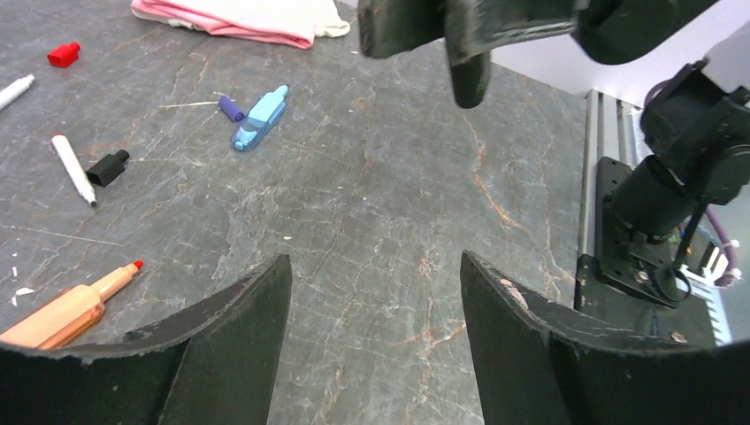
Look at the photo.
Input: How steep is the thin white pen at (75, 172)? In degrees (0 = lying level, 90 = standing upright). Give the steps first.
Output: Ends: upper (55, 134); lower (94, 207)
Axis, lower to upper (right, down, forward): [-0.64, -0.67, 0.39]
Up: [0.20, -0.66, -0.72]
Result: 2°
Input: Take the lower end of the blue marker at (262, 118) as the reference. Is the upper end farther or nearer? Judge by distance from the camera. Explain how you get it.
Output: Ends: upper (287, 86); lower (237, 150)
Axis, lower to upper (right, down, forward): [0.23, -0.71, 0.67]
Result: farther
